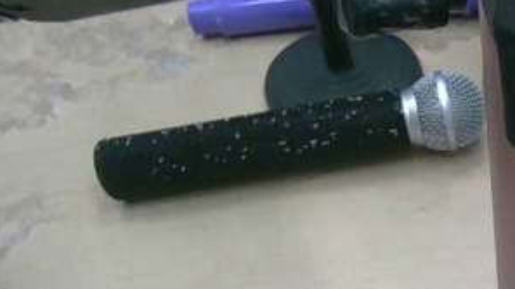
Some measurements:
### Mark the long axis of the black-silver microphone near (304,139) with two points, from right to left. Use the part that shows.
(484,106) and (97,177)

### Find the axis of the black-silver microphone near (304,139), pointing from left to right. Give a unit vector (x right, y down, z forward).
(0.95, -0.21, -0.24)

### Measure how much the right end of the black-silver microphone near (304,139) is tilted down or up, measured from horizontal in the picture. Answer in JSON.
{"direction": "up", "degrees": 10}

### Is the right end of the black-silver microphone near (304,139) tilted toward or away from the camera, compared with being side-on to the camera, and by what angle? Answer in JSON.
{"direction": "toward", "degrees": 12}

